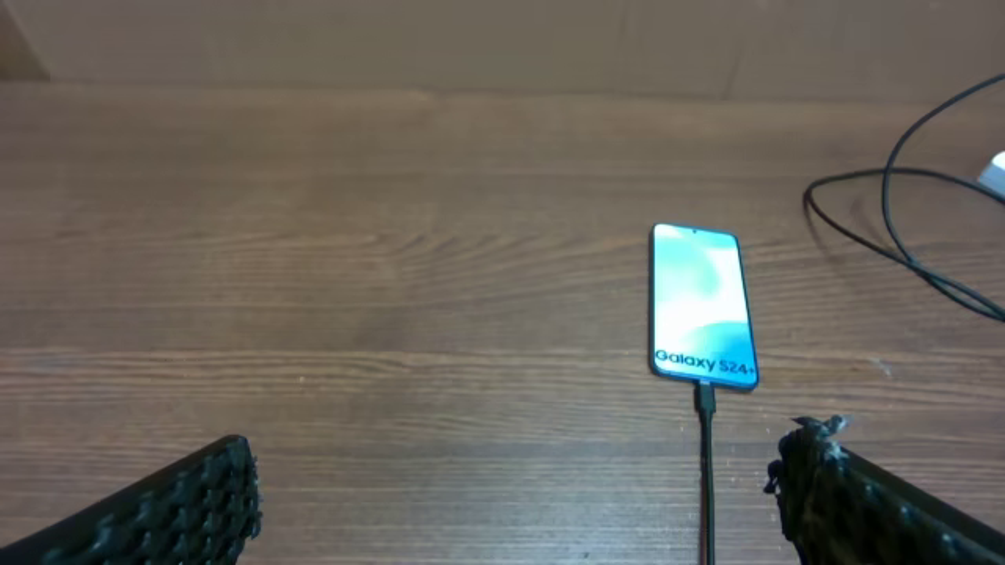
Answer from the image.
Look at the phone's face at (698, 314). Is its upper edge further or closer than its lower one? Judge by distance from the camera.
further
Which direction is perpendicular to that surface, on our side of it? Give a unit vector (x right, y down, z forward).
x=0.02, y=-0.66, z=-0.75
